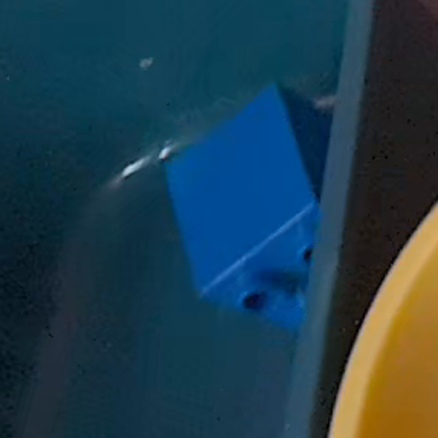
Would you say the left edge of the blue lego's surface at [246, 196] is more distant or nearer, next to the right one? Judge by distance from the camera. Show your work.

Normal (right, down, forward): [-0.73, -0.35, -0.58]
Result: more distant

